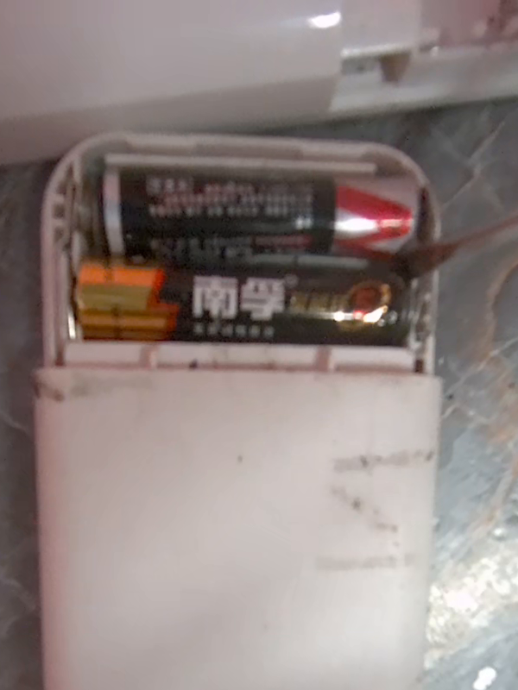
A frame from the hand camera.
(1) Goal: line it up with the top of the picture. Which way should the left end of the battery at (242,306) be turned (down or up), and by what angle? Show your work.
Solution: Ends: left (75,301); right (411,311)
Result: turn it down by 2 degrees
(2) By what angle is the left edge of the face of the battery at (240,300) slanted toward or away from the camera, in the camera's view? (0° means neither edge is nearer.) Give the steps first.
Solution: Normal (right, down, forward): x=0.08, y=-0.21, z=-0.98
Result: toward the camera by 3 degrees
